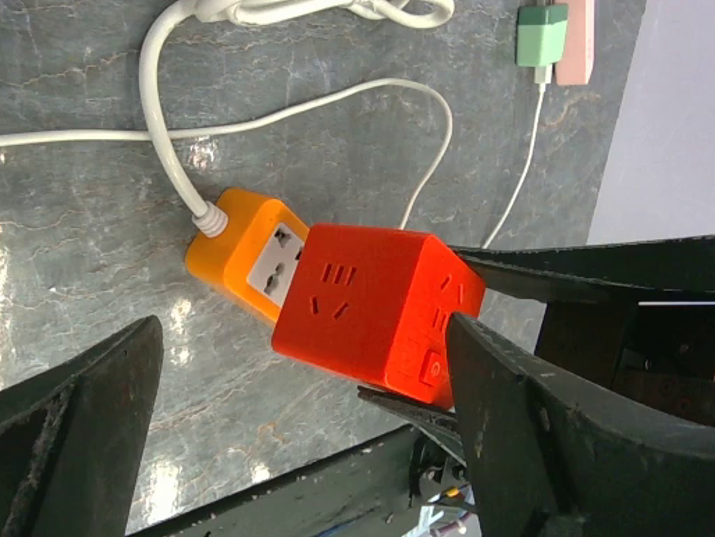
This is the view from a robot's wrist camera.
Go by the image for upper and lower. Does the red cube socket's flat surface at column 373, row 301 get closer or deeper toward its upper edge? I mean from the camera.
deeper
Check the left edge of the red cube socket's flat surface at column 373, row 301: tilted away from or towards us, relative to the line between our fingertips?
away
